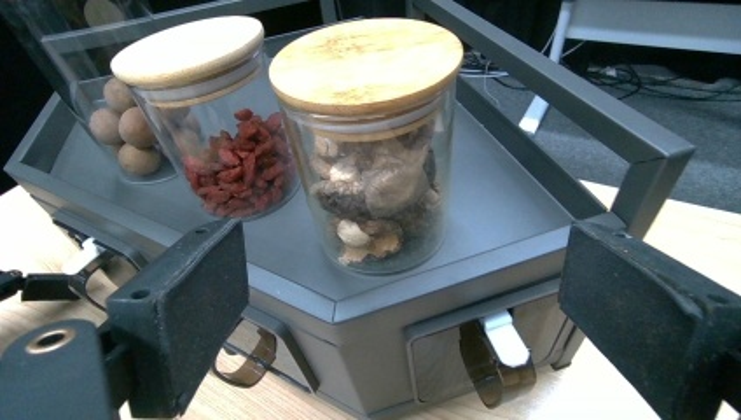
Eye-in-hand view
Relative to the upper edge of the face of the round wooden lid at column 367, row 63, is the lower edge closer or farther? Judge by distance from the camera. Closer
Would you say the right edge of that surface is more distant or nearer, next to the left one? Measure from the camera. Nearer
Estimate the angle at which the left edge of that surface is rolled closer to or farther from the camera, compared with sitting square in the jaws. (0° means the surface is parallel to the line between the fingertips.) 7 degrees farther
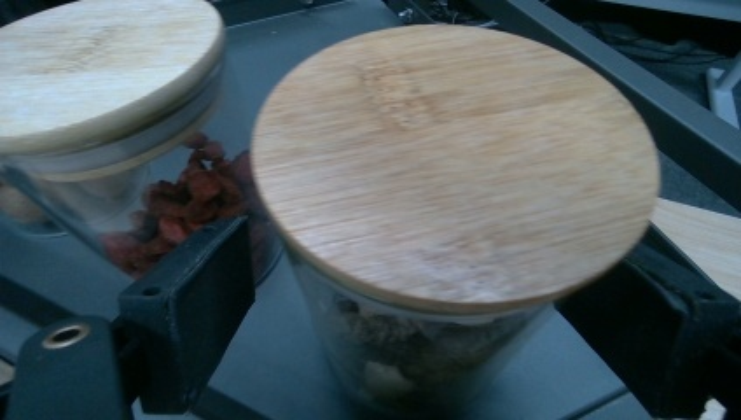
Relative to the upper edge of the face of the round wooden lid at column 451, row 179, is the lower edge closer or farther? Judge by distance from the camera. Closer
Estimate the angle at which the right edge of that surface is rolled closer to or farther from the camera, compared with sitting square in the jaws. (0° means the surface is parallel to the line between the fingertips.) 2 degrees closer
